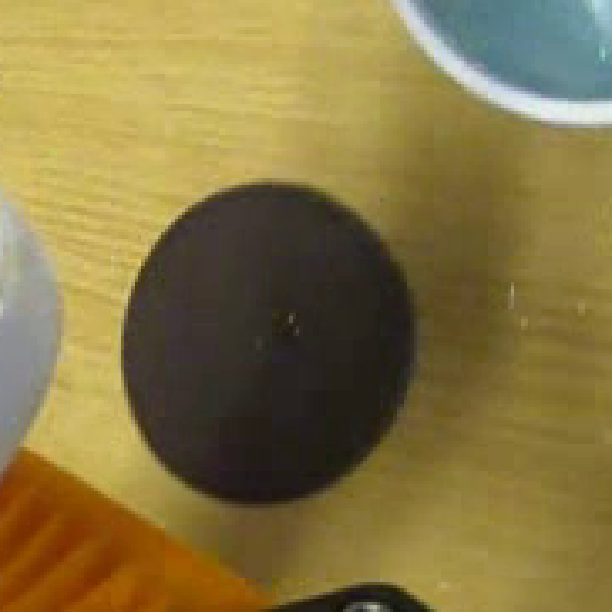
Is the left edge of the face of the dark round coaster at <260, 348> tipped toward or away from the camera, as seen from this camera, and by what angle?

36 degrees away.

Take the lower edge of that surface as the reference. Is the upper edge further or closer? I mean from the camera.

Closer.

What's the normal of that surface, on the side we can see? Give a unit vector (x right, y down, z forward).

(-0.55, 0.11, -0.83)

